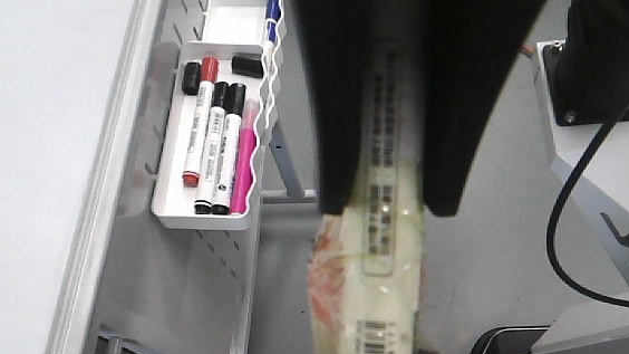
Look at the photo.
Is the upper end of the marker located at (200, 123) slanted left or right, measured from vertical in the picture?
Right.
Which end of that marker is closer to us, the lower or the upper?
Lower.
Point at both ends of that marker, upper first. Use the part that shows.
(211, 56) and (189, 186)
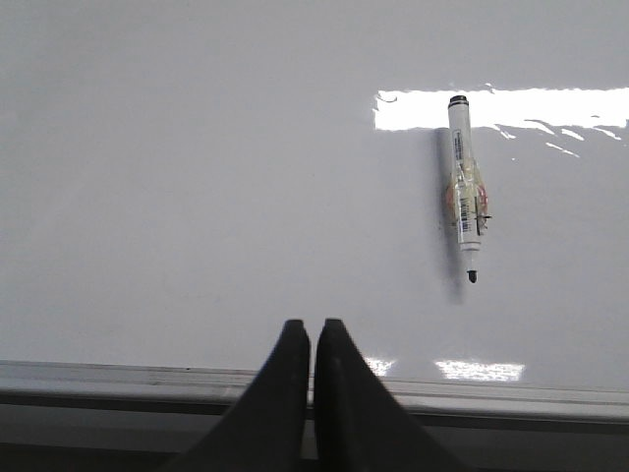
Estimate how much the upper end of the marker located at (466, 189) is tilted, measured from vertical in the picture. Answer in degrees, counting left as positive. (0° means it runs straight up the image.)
6
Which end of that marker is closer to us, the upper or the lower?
Lower.
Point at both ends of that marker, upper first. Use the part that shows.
(457, 95) and (475, 282)
